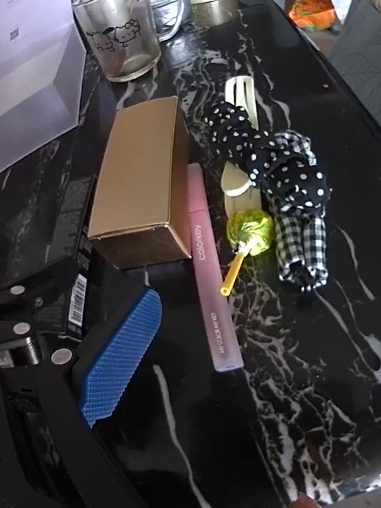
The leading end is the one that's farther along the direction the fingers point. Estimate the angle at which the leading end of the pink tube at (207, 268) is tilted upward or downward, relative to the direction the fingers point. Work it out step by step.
Ends: upper (192, 163); lower (228, 370)
Axis, lower to upper (right, down, forward): [-0.11, -0.88, 0.47]
Fingers: [0.29, -0.43, 0.86]
Result: Up by 39 degrees
